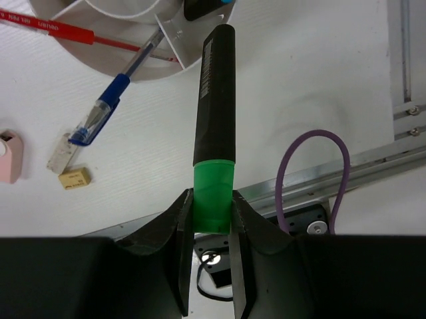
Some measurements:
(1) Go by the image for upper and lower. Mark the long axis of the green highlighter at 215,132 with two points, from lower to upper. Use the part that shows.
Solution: 211,233 and 220,24
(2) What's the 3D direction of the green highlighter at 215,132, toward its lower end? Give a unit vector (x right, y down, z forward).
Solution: [-0.05, 0.96, -0.29]
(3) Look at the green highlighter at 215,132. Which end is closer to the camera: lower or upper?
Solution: lower
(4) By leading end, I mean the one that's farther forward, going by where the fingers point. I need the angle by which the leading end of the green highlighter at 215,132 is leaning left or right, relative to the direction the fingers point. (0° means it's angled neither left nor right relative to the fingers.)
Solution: 3° right
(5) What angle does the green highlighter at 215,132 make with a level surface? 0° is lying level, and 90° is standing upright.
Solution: 43°
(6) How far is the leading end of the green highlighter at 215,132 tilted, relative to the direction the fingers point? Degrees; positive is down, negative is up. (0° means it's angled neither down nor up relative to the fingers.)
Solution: -24
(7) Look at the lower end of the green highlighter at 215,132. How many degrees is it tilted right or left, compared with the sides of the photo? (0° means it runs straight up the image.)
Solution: 3° left
